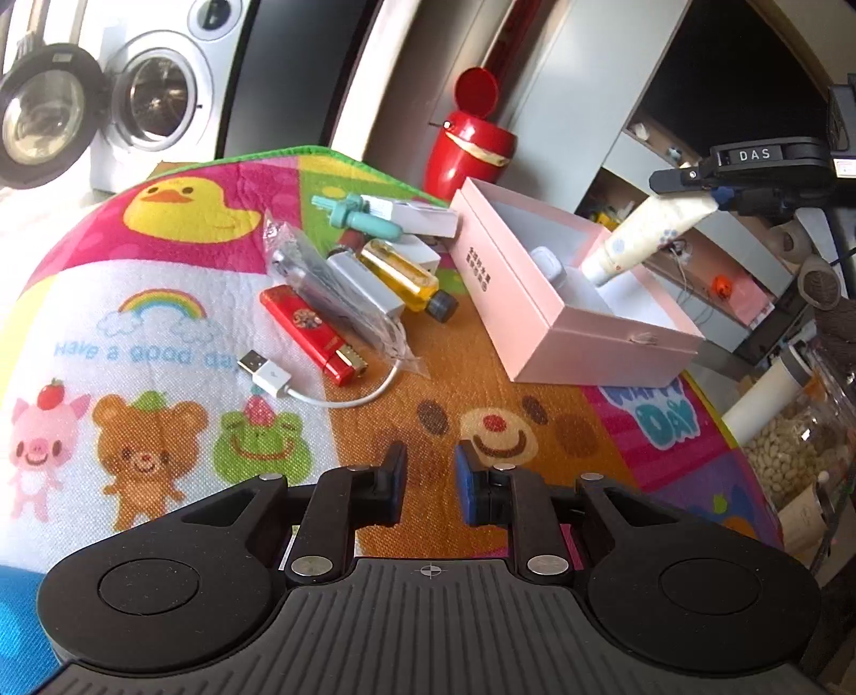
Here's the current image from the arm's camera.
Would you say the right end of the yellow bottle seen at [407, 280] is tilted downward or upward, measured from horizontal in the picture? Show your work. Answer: Ends: right [450, 316]; left [364, 245]
Result: Down
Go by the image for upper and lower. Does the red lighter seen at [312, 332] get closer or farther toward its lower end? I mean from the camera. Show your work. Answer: Ends: lower [358, 378]; upper [267, 286]
Axis, upper to lower (right, down, forward): [0.73, 0.63, -0.28]
Result: Closer
